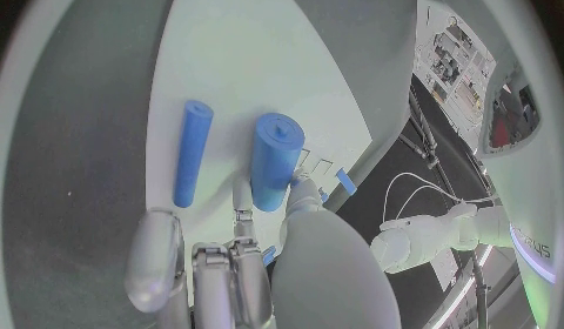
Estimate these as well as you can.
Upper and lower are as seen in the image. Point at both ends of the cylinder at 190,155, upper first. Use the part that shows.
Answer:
201,102 and 182,207
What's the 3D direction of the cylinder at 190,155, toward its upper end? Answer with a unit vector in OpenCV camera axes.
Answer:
x=0.51, y=-0.78, z=-0.36
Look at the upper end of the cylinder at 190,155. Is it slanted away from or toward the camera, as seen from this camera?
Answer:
toward the camera
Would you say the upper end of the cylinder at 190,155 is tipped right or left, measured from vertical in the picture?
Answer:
right
